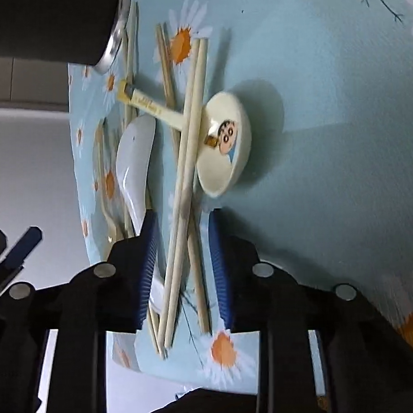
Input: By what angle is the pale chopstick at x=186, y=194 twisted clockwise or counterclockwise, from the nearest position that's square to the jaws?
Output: 6° clockwise
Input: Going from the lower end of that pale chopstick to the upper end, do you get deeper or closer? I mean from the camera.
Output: closer
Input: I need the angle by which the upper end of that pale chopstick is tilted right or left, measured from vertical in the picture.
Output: 7° right
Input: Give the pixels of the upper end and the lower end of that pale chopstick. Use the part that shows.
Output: x=203, y=38 and x=167, y=348
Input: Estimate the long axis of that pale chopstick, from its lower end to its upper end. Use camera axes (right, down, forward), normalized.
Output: (0.13, -0.92, -0.38)
